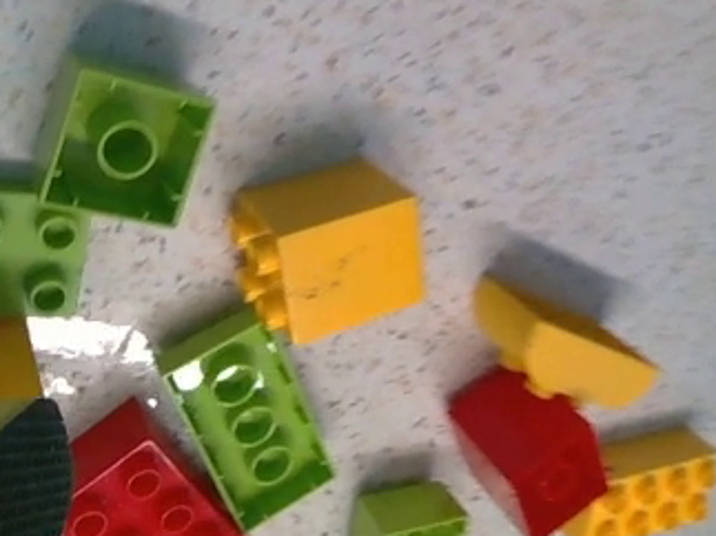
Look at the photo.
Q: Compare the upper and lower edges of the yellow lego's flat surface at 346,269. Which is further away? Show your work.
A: Normal (right, down, forward): x=0.43, y=0.41, z=-0.80
Result: lower
